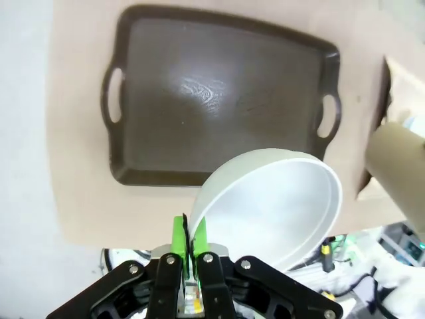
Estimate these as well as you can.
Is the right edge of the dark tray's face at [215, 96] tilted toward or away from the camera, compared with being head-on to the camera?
away
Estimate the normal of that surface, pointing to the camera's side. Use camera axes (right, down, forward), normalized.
x=0.21, y=0.32, z=-0.92
